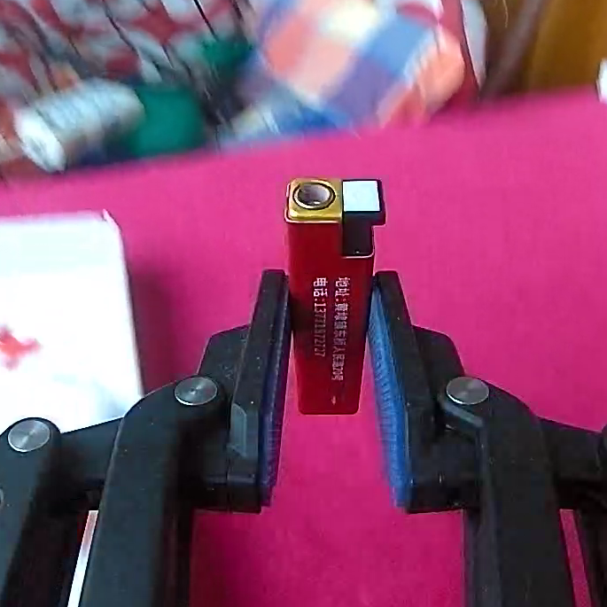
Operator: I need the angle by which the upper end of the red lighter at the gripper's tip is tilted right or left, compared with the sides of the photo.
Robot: Right by 2 degrees.
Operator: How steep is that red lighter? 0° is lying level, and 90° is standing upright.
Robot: 85 degrees.
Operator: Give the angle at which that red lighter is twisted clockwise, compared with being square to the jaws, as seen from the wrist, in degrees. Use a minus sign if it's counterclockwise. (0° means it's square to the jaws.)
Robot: 0
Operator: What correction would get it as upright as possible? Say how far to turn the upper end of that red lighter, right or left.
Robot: Turn it right by 4 degrees.
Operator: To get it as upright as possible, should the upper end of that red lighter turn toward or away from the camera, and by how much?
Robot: Turn it toward the camera by 3 degrees.
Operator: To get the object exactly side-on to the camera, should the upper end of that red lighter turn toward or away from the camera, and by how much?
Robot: Turn it away from the camera by 45 degrees.
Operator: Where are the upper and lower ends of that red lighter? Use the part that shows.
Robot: x=333, y=178 and x=326, y=416
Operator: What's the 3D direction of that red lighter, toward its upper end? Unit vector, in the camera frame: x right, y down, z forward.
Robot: [-0.01, -0.73, -0.69]
